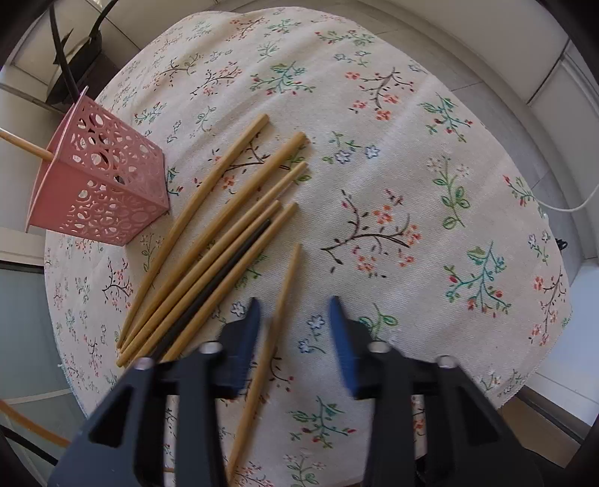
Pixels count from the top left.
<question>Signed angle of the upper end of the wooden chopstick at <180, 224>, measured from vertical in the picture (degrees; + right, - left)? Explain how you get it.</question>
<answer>Ends: upper <266, 115>; lower <117, 348>
Result: 33</answer>
